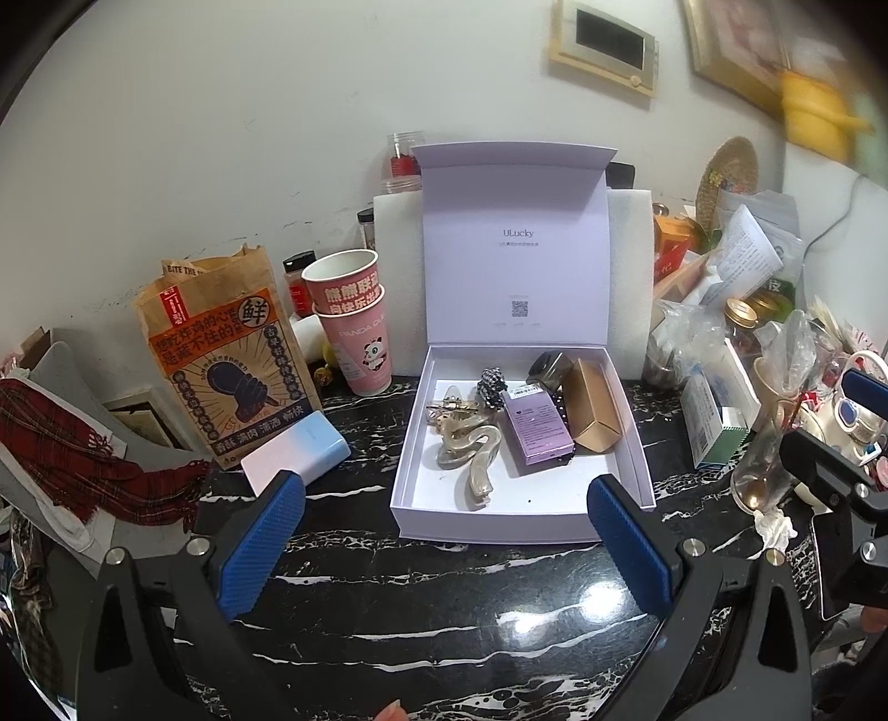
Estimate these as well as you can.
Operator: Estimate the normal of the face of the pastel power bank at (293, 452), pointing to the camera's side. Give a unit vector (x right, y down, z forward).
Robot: [-0.07, -0.77, -0.64]
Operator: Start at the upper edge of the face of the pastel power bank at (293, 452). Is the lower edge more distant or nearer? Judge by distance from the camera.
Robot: Nearer
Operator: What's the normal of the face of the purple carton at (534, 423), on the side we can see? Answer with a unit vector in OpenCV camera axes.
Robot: [-0.12, -0.75, -0.65]
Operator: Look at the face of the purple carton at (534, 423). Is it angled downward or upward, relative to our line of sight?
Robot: Up
